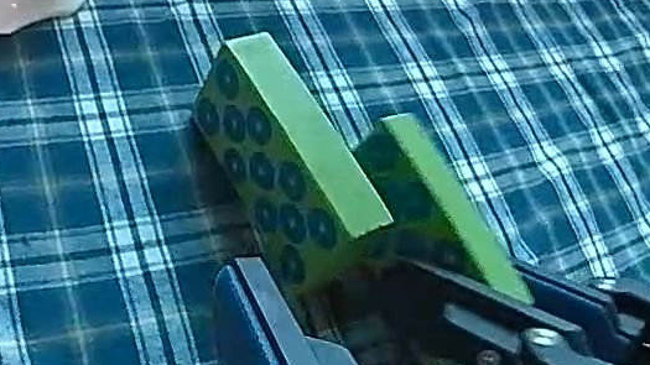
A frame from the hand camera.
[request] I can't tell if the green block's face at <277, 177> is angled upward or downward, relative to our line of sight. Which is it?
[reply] Down.
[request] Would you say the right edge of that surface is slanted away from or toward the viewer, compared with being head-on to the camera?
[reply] Toward.
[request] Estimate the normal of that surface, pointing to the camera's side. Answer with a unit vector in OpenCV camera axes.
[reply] x=-0.71, y=0.23, z=-0.66
